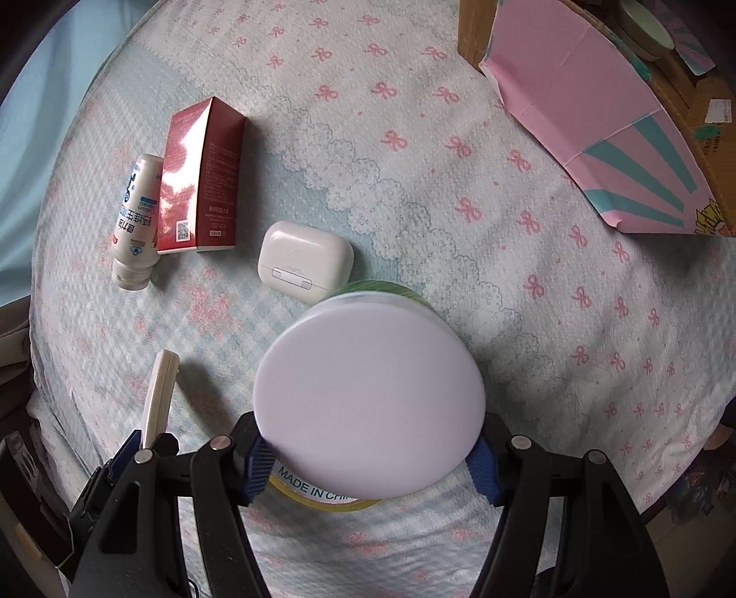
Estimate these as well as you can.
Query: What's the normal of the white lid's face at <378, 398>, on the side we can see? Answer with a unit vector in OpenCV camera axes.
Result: x=-0.06, y=0.16, z=-0.99
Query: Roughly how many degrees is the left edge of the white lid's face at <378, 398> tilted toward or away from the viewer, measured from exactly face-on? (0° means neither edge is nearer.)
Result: 2° away from the viewer
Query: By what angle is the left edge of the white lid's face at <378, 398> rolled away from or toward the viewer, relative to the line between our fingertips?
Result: 4° away from the viewer
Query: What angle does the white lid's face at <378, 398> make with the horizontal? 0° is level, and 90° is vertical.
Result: 7°
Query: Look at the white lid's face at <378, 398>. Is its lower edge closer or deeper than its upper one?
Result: Deeper
